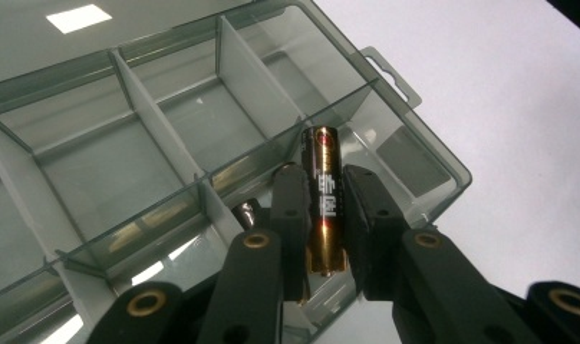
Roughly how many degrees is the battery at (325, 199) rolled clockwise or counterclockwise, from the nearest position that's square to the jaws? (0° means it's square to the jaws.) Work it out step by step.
Ends: upper (320, 126); lower (329, 275)
Axis, lower to upper (right, down, forward): x=-0.04, y=-0.98, z=0.17
Fingers: x=0.01, y=-0.30, z=0.95
Result: 3° counterclockwise
